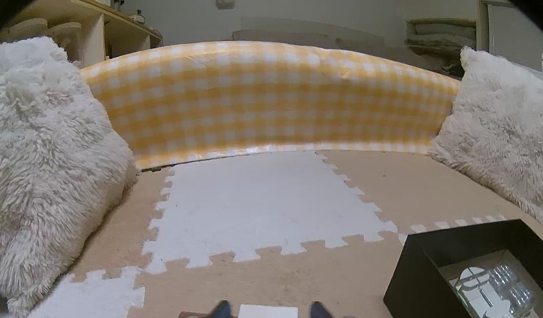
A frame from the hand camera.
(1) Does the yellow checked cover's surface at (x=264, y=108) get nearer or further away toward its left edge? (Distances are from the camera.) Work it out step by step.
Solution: Normal (right, down, forward): (0.18, 0.55, -0.82)
Result: nearer
